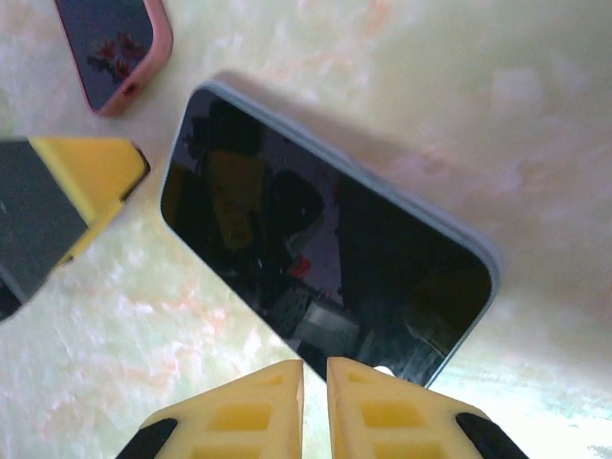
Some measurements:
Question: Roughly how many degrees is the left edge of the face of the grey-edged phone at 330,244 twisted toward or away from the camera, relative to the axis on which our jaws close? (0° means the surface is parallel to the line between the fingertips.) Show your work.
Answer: Normal (right, down, forward): (-0.53, 0.09, -0.84)
Line between the fingertips: (1.00, -0.03, -0.02)
Result: 31 deg away

